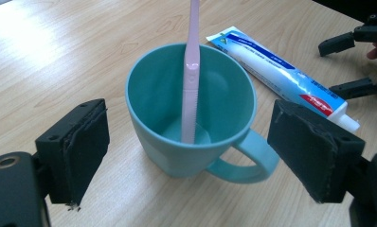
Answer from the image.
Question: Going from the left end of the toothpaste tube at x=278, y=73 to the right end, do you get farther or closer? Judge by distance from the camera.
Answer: Closer.

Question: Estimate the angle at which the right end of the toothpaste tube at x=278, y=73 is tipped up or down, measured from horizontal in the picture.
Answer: 35 degrees down.

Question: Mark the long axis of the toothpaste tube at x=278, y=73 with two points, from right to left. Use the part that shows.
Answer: x=357, y=128 and x=213, y=28

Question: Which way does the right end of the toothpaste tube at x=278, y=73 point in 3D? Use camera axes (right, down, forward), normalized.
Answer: (0.62, 0.66, -0.43)

